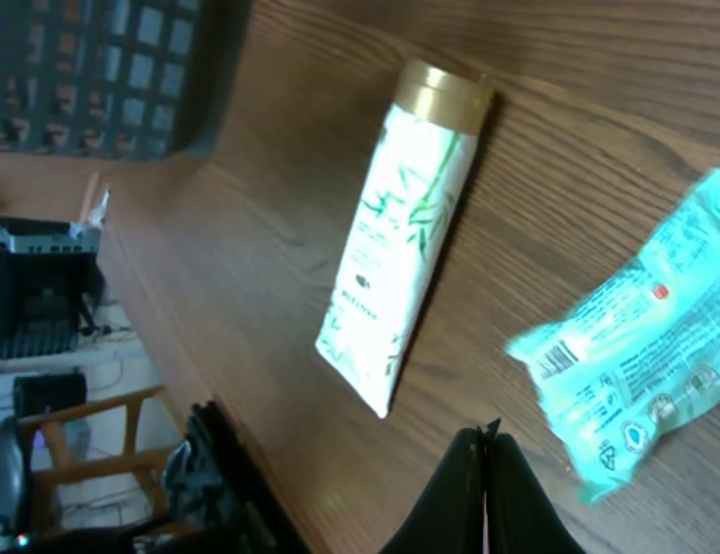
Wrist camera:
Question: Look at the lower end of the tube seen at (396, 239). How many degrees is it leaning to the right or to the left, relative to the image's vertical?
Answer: to the left by 18 degrees

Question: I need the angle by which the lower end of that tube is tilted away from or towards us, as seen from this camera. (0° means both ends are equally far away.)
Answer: away from us by 30 degrees

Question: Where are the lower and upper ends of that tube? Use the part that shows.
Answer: (341, 407) and (452, 70)

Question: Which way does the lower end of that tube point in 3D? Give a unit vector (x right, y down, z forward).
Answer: x=-0.24, y=0.81, z=0.53

